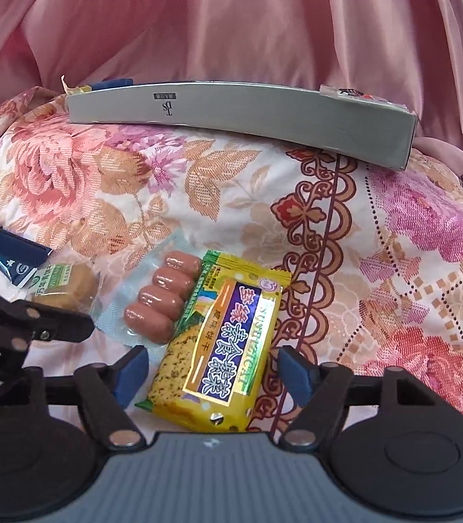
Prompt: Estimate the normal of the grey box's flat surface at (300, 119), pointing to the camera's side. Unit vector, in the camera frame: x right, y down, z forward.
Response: (-0.52, 0.63, -0.58)

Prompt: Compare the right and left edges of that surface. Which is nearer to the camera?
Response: Right

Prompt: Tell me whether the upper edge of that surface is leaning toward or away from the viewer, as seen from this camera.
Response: Toward

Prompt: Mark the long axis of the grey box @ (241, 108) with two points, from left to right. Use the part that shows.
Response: (65, 108) and (412, 148)

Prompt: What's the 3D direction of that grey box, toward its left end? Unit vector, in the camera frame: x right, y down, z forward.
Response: (-0.86, -0.34, 0.38)

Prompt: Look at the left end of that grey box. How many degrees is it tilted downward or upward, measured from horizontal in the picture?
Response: 7° up

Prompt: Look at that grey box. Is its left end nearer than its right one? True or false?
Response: False

